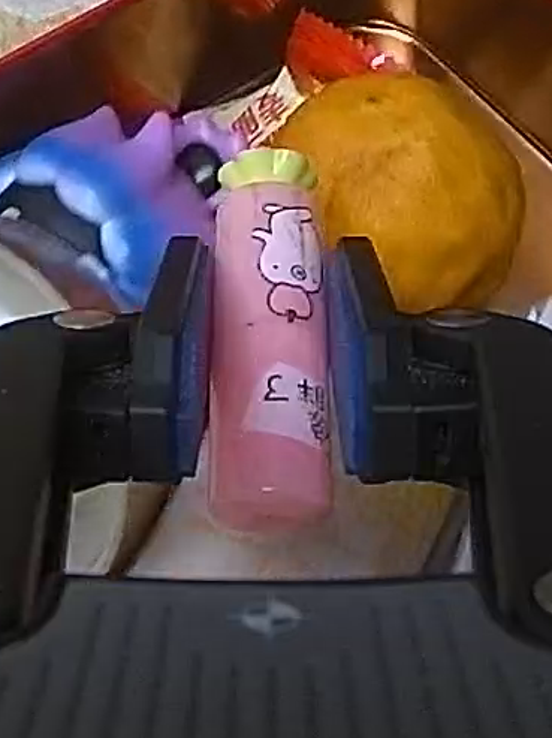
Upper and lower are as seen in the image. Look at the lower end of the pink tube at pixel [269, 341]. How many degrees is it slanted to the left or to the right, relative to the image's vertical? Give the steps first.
Ends: lower [274, 531]; upper [265, 149]
Result: Right by 1 deg
